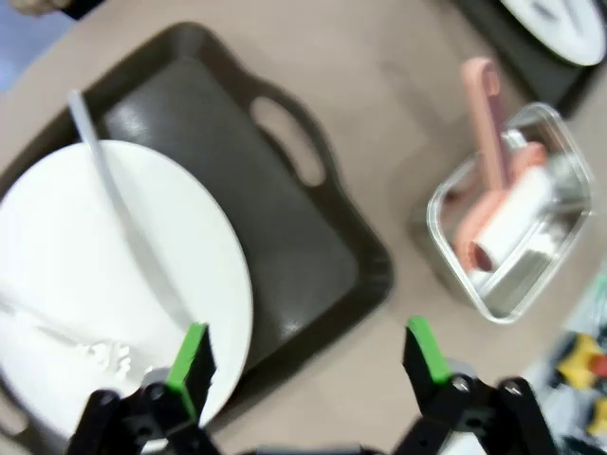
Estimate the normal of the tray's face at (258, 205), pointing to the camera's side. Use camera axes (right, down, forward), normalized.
[0.11, -0.05, -0.99]
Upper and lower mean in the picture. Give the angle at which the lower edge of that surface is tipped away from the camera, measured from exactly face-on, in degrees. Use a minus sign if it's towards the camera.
-7
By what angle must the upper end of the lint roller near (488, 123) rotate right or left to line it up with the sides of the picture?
Turn it right by 11 degrees.
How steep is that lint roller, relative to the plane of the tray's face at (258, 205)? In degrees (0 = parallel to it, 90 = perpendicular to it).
36 degrees.
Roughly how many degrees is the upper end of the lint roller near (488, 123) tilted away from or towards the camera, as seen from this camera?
Towards by 34 degrees.
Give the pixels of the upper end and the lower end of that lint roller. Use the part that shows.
(473, 58) and (498, 189)
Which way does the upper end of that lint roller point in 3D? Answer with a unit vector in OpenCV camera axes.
[-0.46, -0.65, -0.60]
